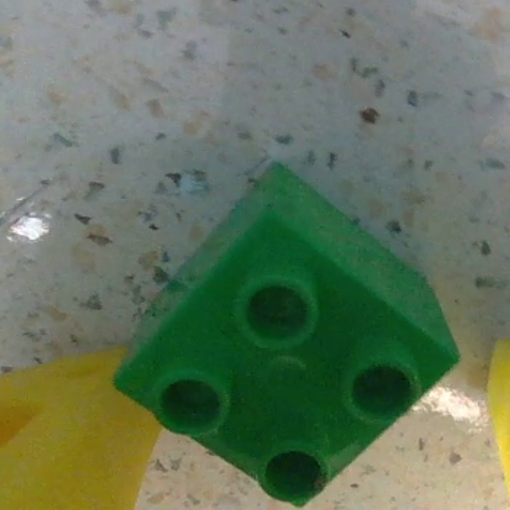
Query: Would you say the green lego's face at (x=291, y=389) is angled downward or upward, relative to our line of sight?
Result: Down.
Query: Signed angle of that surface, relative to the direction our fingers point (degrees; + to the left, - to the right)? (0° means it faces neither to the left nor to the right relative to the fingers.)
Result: -1
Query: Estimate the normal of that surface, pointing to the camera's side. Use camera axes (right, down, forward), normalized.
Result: [-0.10, 0.42, -0.90]
